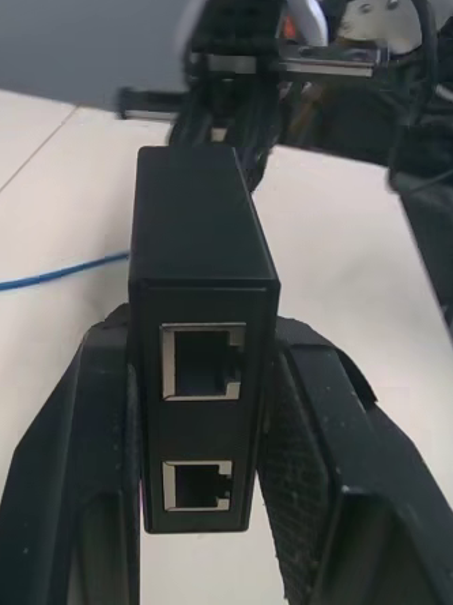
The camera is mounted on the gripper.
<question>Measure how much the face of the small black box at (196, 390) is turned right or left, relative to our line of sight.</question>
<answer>right by 3 degrees</answer>
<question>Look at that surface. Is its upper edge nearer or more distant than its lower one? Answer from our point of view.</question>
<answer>nearer</answer>
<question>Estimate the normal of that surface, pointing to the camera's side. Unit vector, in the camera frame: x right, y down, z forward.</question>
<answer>[0.10, 0.49, -0.87]</answer>
